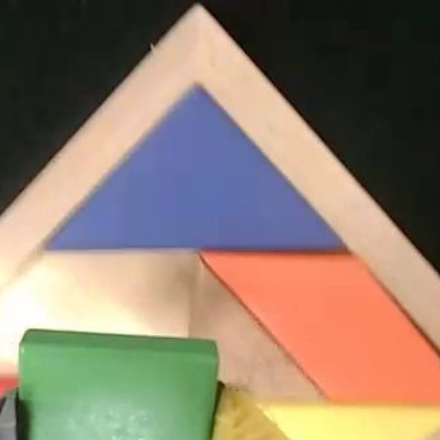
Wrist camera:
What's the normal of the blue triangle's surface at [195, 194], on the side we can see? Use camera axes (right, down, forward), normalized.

(0.15, 0.25, -0.96)

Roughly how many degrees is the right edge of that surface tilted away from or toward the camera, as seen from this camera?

away by 7 deg

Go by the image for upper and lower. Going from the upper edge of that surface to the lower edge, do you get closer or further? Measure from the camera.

further

